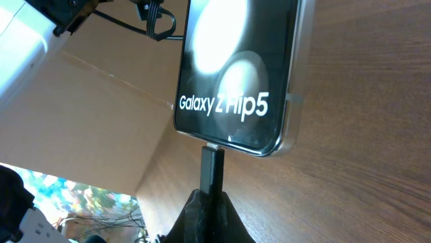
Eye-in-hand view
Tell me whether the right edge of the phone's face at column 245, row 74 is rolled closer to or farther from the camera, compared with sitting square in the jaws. Closer.
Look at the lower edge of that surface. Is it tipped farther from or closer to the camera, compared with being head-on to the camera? Closer.
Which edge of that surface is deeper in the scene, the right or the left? Left.
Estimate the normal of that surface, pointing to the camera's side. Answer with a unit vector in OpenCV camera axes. [-0.76, -0.11, -0.64]
